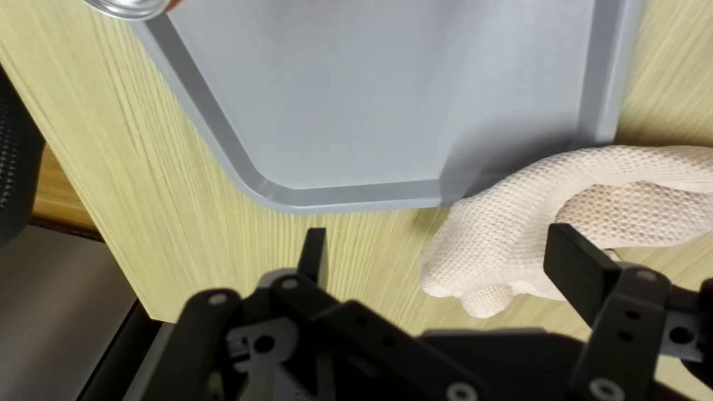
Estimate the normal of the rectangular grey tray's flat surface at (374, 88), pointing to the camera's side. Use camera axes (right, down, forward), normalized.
x=-0.16, y=0.72, z=-0.67
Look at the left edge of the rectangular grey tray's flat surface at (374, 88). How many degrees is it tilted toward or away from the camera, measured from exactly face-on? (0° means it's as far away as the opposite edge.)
Away by 8 degrees.
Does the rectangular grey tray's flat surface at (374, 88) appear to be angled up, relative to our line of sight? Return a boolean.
False
